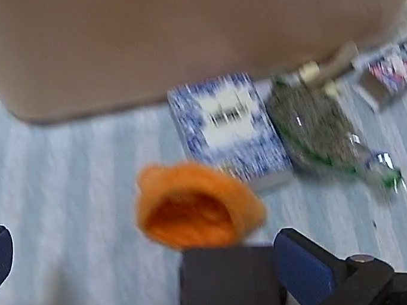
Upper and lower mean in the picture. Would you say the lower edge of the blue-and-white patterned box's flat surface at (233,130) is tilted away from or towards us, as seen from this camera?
Towards.
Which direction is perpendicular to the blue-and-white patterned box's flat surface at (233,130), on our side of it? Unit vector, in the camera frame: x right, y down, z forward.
[0.05, -0.54, -0.84]
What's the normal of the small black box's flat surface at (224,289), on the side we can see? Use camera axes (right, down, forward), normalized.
[0.08, -0.50, -0.86]
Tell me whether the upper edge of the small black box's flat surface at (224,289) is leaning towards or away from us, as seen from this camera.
Away.
